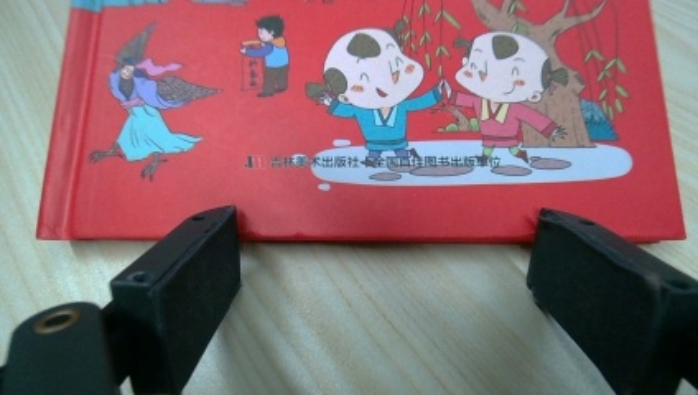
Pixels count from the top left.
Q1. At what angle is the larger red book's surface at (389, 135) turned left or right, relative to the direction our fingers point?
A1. 3° left

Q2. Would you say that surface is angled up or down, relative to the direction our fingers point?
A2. Up

